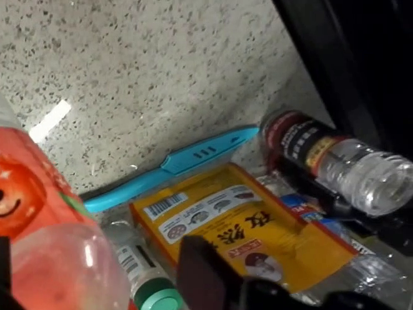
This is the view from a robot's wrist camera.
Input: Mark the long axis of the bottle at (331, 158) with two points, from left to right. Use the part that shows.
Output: (265, 117) and (406, 203)
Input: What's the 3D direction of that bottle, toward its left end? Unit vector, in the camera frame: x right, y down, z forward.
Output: [-0.57, -0.50, 0.65]
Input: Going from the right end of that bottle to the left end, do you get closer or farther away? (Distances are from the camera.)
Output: farther away
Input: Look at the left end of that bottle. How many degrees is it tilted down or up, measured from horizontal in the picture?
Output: 31° up
